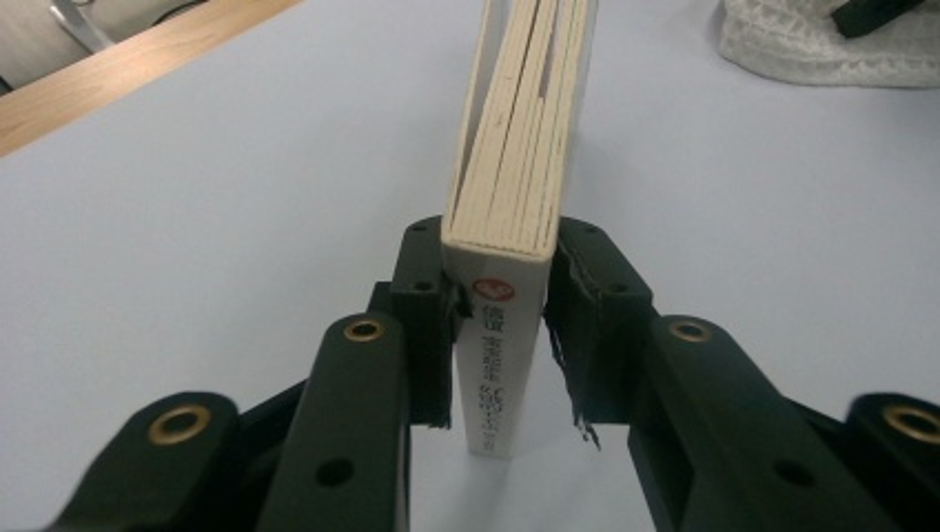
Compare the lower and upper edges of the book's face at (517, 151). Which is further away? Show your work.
Normal (right, down, forward): [-0.04, -0.40, -0.92]
Result: upper

